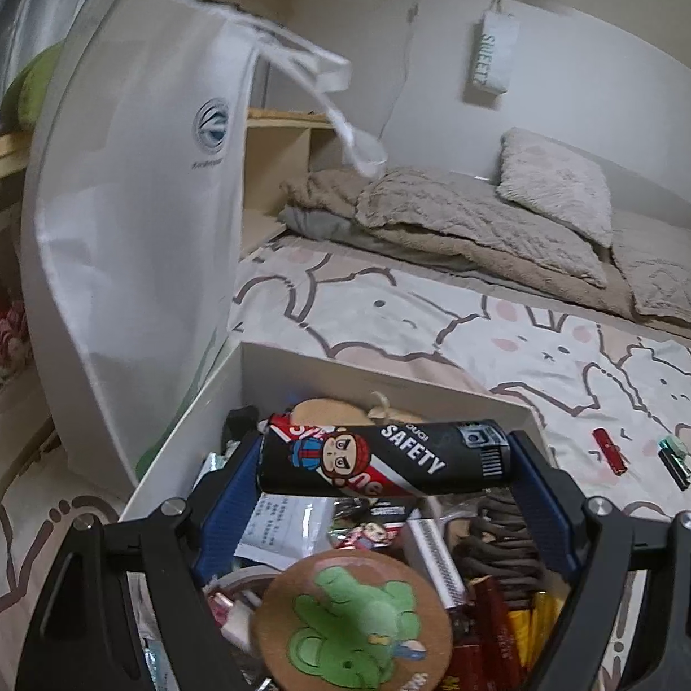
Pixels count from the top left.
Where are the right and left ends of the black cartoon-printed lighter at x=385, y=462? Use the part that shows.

x=513, y=451 and x=257, y=461

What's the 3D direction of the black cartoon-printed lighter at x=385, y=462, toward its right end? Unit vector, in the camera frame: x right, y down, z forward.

(0.99, -0.04, -0.10)

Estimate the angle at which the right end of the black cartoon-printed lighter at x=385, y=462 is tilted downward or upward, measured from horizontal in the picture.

2 degrees up

